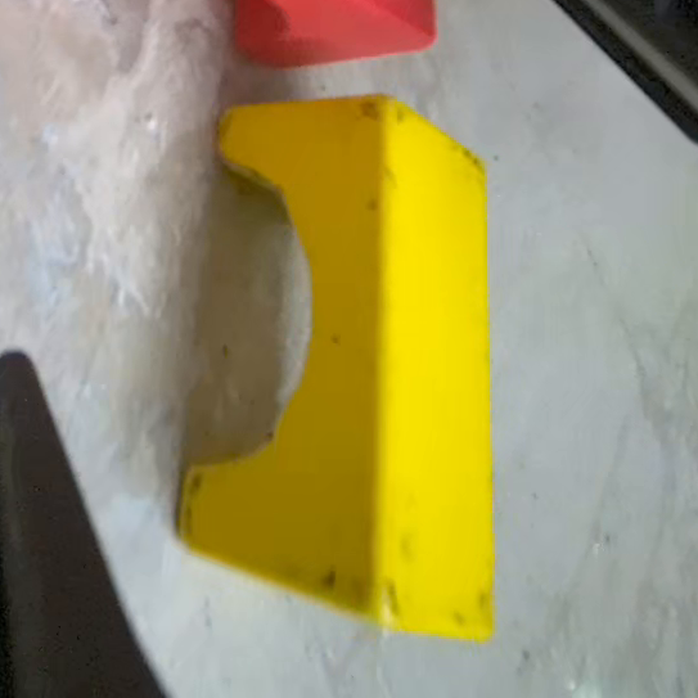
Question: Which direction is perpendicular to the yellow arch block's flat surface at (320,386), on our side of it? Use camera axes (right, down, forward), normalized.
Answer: [-0.46, -0.16, -0.87]

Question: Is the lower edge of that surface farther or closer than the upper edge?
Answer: closer

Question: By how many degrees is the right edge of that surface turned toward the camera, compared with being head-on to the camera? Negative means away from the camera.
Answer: 29

